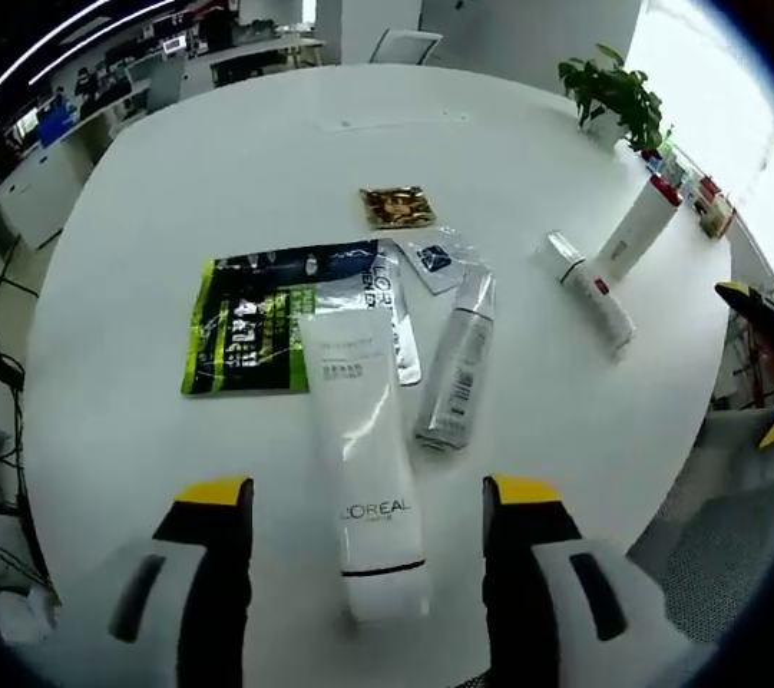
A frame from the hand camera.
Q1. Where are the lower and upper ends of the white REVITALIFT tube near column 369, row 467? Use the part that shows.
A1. column 396, row 619 and column 344, row 309

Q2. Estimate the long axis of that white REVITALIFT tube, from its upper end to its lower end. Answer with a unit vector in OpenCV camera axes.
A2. (0.19, 0.83, -0.52)

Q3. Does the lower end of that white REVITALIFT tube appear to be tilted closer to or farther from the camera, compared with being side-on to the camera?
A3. closer

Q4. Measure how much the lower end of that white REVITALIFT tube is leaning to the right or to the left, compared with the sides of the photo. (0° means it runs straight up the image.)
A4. 10° right

